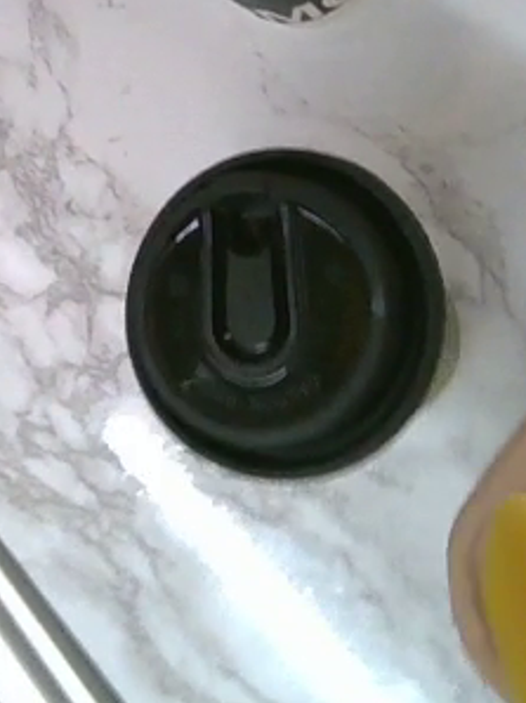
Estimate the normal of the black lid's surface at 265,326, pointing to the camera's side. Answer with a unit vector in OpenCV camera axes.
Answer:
[-0.37, 0.02, -0.93]
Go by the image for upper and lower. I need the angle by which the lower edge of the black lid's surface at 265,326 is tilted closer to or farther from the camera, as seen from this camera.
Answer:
0°
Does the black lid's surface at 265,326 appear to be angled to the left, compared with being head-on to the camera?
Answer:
Yes
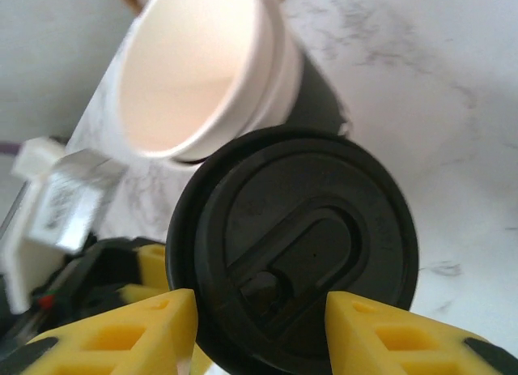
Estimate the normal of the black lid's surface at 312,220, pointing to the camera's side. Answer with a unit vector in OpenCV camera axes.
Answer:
[0.23, -0.07, -0.97]
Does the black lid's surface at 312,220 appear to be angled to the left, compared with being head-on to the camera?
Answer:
No
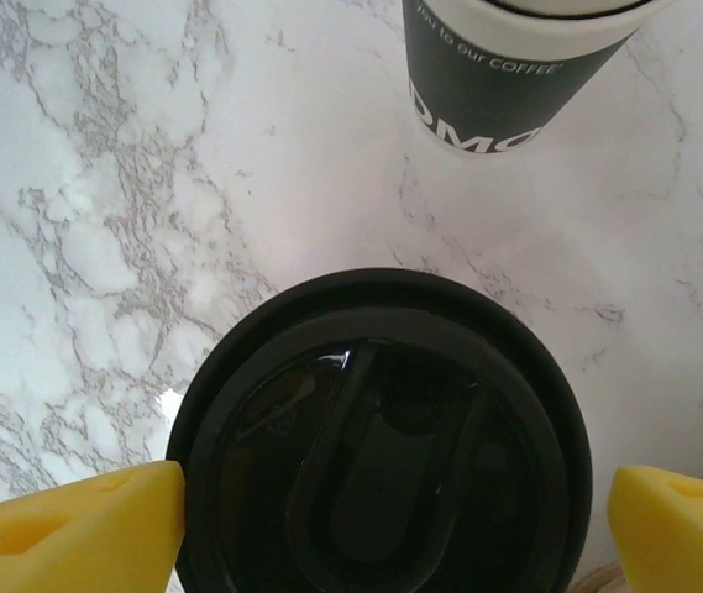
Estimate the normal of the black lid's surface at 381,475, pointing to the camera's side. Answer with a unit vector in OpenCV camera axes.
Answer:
[-0.15, -0.06, -0.99]
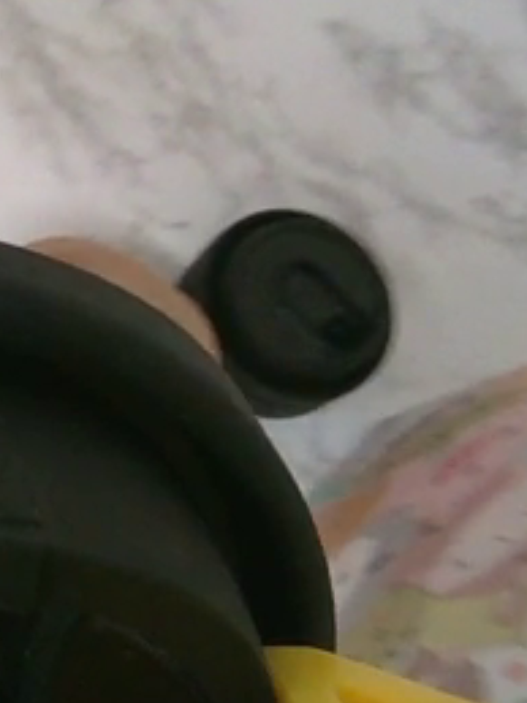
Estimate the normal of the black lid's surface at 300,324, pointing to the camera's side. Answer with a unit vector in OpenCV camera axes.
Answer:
[0.37, -0.29, -0.88]
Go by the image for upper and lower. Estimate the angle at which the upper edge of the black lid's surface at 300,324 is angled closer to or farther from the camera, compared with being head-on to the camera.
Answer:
Farther by 20°
